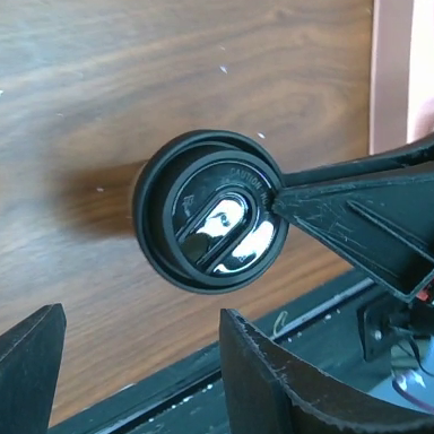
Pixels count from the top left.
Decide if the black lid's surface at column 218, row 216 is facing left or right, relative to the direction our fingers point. right
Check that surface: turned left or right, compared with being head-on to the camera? right
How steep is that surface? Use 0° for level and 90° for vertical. 13 degrees
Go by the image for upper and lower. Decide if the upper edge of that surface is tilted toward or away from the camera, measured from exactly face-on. toward the camera
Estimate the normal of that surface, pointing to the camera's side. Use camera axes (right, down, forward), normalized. x=0.43, y=0.19, z=-0.88
